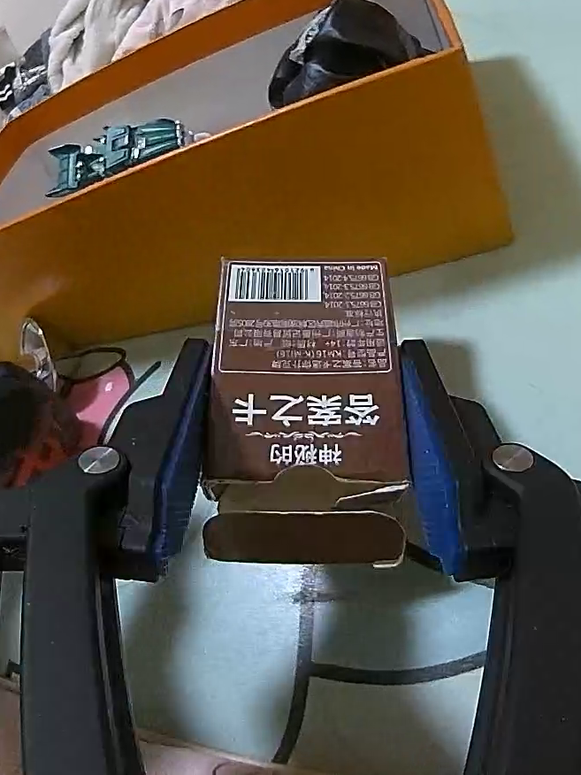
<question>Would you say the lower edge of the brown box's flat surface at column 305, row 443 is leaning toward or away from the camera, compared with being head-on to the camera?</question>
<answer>toward the camera</answer>
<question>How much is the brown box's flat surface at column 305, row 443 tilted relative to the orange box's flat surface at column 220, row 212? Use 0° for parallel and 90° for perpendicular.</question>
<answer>76 deg</answer>
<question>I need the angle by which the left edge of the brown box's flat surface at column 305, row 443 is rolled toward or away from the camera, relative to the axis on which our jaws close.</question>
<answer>away from the camera by 2 deg</answer>
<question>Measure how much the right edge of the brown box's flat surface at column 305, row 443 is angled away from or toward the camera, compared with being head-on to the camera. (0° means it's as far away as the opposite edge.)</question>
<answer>toward the camera by 1 deg</answer>
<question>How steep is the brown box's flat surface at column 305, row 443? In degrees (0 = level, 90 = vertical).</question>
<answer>29 deg</answer>
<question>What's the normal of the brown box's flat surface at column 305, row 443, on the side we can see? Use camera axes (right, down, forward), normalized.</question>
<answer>(-0.04, -0.27, -0.96)</answer>
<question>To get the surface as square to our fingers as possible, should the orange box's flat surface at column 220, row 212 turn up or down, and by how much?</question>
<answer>turn it up by 28 deg</answer>
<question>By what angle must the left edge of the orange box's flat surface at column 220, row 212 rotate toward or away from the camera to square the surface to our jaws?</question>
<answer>turn it toward the camera by 3 deg</answer>
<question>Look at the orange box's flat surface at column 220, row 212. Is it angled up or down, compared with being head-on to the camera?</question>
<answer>down</answer>
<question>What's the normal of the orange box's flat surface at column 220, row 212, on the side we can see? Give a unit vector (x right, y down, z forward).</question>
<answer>(-0.07, 0.86, -0.50)</answer>
